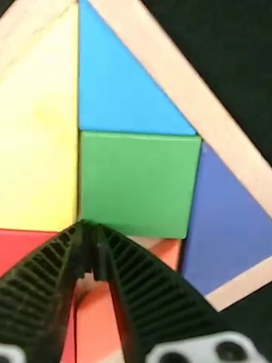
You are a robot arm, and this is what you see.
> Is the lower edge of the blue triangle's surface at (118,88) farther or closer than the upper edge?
farther
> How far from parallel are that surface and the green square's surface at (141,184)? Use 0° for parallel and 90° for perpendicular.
0°
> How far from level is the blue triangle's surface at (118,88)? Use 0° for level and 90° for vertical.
1°
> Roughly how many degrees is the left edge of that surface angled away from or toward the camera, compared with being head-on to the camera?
0°
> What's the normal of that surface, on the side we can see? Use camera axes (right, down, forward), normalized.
x=0.05, y=0.44, z=-0.90
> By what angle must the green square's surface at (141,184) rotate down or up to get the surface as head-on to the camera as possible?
turn it up by 27°
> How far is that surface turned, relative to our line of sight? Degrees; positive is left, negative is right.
-4
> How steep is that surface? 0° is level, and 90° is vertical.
1°
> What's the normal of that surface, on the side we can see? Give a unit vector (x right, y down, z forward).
x=0.05, y=0.44, z=-0.90
